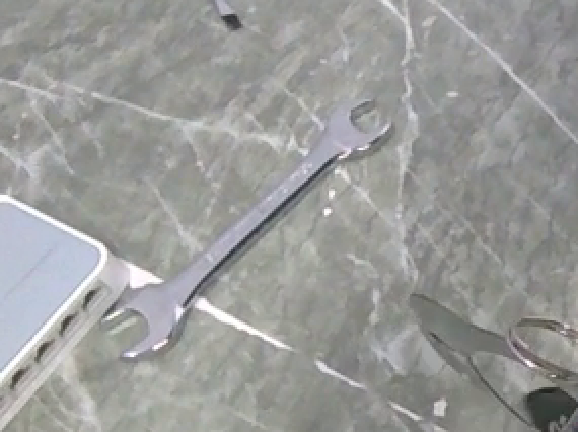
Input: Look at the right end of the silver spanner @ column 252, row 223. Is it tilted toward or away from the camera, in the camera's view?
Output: Away from the camera.
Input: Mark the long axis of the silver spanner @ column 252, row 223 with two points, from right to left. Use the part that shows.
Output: column 376, row 106 and column 115, row 352
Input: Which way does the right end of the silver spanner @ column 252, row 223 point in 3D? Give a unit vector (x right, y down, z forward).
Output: x=0.68, y=-0.70, z=0.21
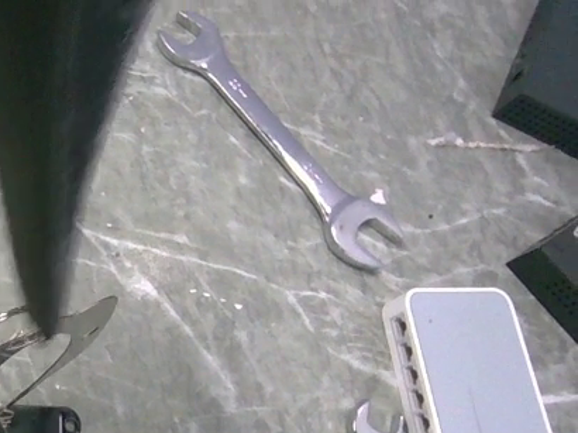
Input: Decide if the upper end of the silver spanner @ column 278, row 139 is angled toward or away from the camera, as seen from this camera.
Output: Away from the camera.
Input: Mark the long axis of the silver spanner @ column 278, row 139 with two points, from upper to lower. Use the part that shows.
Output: column 173, row 18 and column 385, row 264
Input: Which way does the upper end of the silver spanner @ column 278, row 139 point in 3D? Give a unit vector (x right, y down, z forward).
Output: x=-0.61, y=-0.78, z=0.12
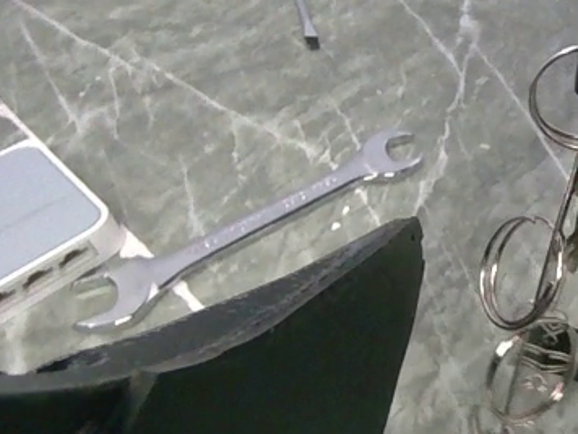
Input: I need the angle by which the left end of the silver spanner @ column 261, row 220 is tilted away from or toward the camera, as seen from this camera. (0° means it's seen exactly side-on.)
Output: 8 deg toward the camera.
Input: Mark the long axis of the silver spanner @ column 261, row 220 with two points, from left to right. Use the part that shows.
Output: column 70, row 319 and column 415, row 140
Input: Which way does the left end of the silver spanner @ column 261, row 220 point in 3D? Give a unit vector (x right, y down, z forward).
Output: x=-0.86, y=0.49, z=-0.16
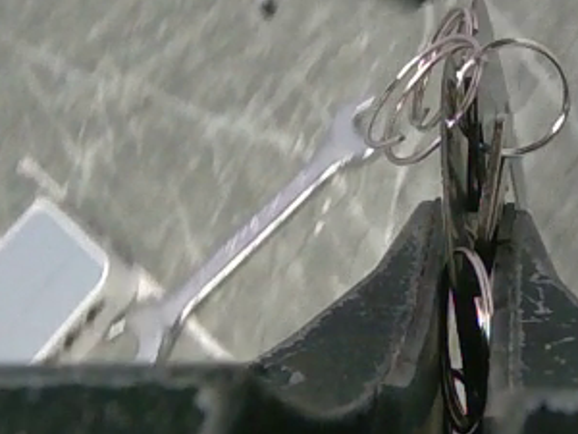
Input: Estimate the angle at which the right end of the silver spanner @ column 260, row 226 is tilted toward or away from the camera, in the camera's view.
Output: 7 deg toward the camera.
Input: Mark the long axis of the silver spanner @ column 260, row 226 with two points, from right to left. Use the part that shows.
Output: column 378, row 113 and column 128, row 353
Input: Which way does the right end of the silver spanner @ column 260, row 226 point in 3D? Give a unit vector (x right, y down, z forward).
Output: x=0.71, y=-0.70, z=-0.09
